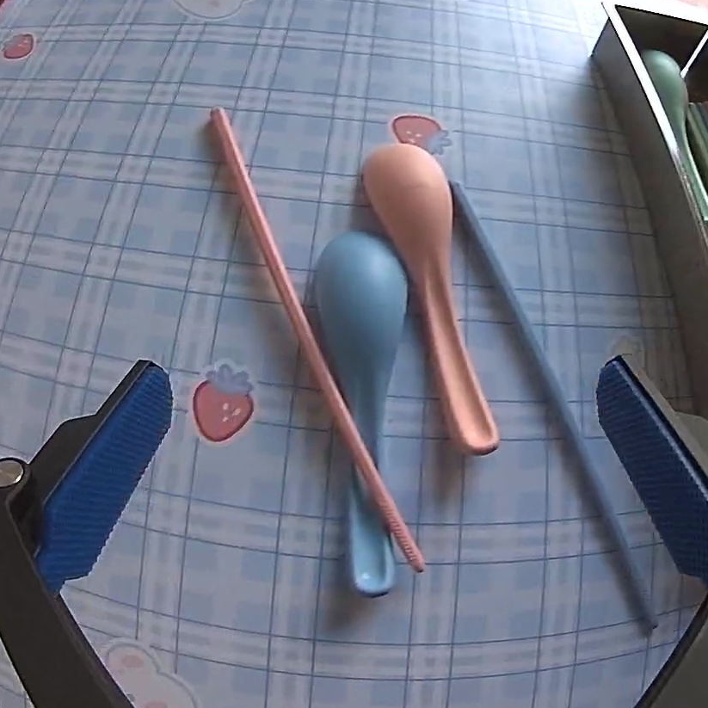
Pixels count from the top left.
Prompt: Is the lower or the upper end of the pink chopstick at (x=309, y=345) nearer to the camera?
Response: Lower

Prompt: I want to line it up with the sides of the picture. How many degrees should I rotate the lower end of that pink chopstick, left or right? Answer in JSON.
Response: {"turn": "left", "degrees": 24}

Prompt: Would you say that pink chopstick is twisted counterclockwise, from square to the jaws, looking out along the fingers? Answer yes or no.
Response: Yes

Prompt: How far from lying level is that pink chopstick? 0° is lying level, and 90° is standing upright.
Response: 1°

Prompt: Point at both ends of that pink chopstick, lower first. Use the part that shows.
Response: (x=420, y=572) and (x=215, y=108)

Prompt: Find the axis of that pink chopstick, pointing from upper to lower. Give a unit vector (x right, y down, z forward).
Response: x=0.41, y=0.88, z=-0.24

